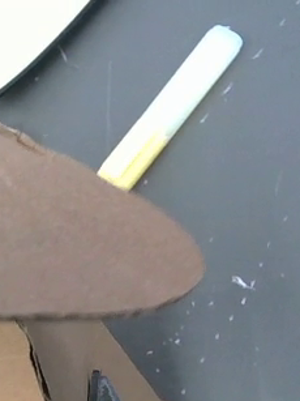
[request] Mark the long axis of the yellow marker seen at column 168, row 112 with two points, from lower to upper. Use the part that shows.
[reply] column 110, row 184 and column 233, row 30
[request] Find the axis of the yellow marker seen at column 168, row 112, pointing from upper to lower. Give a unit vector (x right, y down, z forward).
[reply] (-0.62, 0.76, -0.20)
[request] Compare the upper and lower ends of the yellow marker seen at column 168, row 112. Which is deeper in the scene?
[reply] Upper
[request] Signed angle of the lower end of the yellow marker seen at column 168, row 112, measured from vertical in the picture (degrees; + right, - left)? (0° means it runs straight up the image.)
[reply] -39
